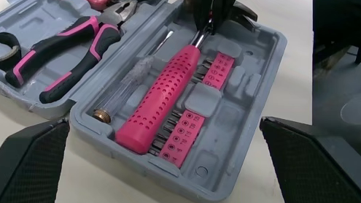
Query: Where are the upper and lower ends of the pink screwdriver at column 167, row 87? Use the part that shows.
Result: column 210, row 22 and column 127, row 149
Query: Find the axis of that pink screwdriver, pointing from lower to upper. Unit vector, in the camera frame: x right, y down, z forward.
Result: (0.40, -0.68, 0.61)
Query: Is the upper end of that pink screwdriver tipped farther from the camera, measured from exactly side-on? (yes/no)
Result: Yes
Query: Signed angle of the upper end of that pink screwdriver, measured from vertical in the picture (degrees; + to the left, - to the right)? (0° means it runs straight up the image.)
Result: -33
